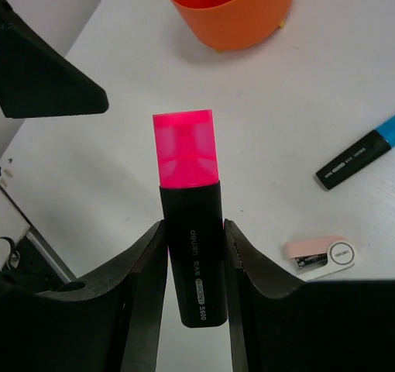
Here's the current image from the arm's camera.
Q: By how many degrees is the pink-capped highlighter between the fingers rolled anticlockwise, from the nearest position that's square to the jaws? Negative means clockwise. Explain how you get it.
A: Ends: upper <181, 112>; lower <205, 327>
Axis, lower to upper (right, down, forward): x=-0.10, y=-0.98, z=-0.20
Fingers: x=0.02, y=-0.76, z=0.65
Result: 6
